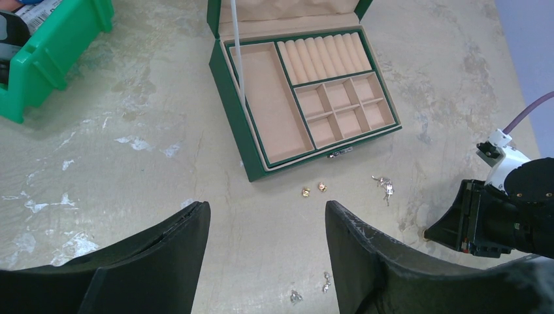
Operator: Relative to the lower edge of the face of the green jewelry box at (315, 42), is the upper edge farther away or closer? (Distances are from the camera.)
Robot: Farther away.
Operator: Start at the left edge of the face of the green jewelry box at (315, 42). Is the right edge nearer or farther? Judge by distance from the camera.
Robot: Farther.
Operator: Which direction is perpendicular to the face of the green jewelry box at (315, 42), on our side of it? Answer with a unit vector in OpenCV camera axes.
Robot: (0.39, -0.11, -0.91)
